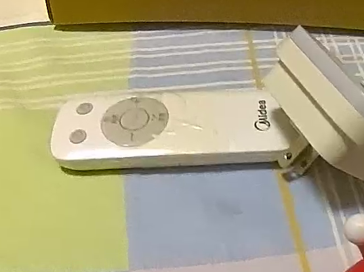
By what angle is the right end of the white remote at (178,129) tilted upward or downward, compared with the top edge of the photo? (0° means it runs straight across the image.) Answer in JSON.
{"direction": "up", "degrees": 2}

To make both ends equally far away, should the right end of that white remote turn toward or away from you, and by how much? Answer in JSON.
{"turn": "away", "degrees": 5}

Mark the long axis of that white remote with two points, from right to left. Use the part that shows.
(307,126) and (50,136)

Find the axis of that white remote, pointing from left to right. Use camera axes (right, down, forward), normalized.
(1.00, -0.03, -0.08)

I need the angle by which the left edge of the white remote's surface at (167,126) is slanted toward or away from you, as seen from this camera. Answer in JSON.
{"direction": "away", "degrees": 8}

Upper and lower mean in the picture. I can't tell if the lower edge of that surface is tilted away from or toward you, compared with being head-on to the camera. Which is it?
toward

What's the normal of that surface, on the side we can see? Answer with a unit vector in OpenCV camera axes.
(-0.08, -0.65, -0.75)

